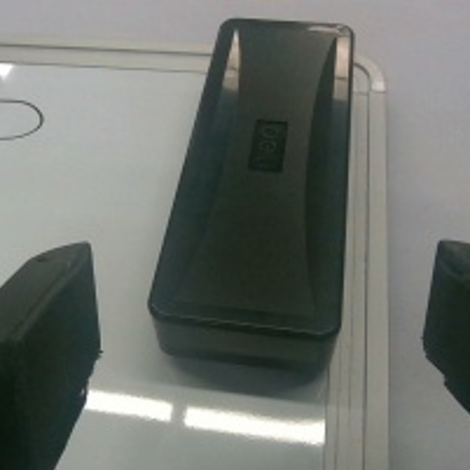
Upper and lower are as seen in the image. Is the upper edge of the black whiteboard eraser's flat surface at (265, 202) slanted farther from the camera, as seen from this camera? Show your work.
Normal (right, down, forward): (-0.02, -0.57, -0.82)
Result: Yes
